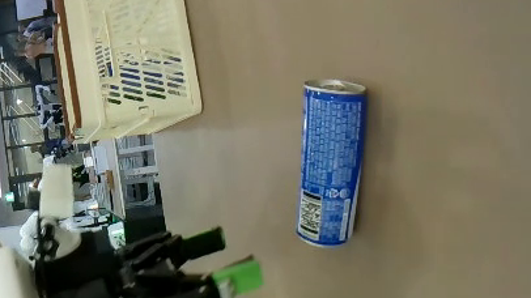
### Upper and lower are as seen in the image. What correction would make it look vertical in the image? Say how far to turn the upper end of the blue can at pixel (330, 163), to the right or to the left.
turn it left by 4 degrees

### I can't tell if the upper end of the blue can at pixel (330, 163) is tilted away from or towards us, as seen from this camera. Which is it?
towards

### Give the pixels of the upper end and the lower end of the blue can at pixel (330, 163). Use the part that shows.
(334, 79) and (322, 245)

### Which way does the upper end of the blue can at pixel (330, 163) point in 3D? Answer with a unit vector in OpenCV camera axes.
[0.03, -0.96, -0.27]

